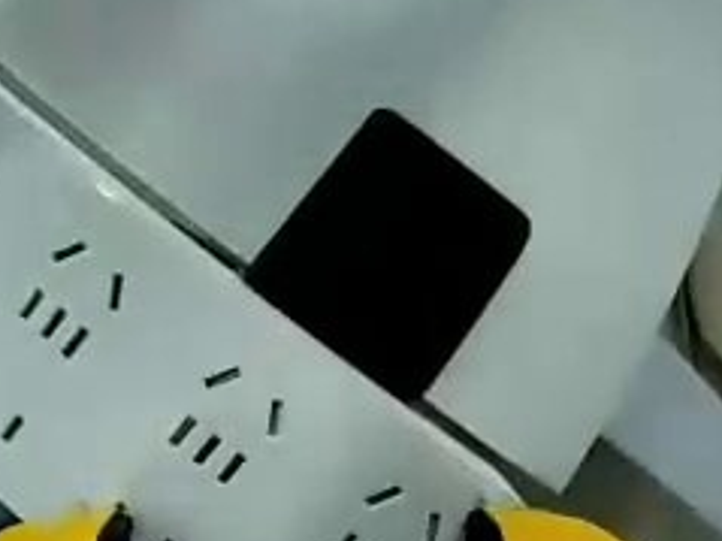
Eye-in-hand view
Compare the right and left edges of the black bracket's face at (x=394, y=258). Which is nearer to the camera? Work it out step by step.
Normal (right, down, forward): (0.17, -0.13, -0.98)
Result: Left.
